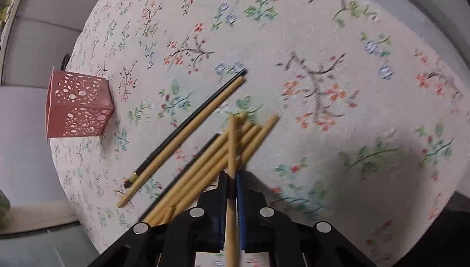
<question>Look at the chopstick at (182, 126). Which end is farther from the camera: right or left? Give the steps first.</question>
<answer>Ends: right (244, 69); left (124, 187)
Axis, left to right (right, down, forward): x=0.74, y=-0.59, z=-0.31
Result: Left.</answer>
